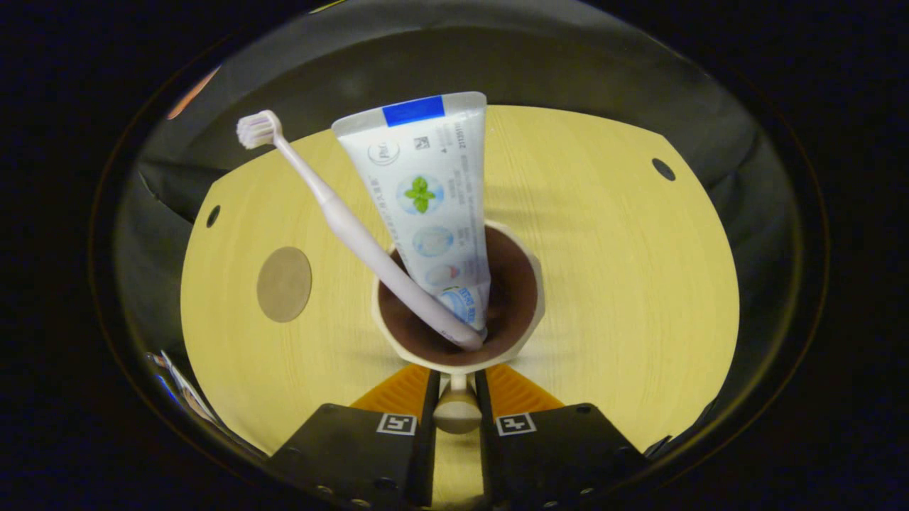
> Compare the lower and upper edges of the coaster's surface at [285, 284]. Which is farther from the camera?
The upper edge
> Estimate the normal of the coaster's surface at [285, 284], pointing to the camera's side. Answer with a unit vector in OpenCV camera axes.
x=-0.04, y=-0.36, z=-0.93
